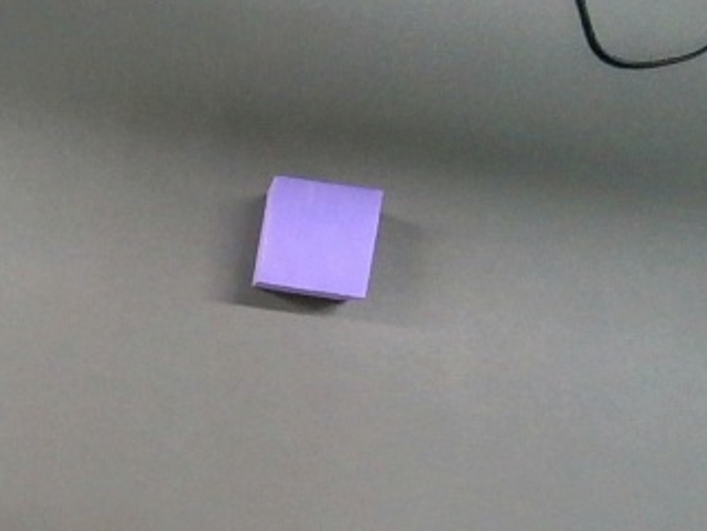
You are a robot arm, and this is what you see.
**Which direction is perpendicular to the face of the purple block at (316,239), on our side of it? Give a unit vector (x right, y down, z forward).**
[0.09, -0.08, -0.99]

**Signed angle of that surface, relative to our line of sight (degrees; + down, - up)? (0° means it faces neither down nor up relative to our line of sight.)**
-6

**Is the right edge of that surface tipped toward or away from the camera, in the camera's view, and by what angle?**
3 degrees away

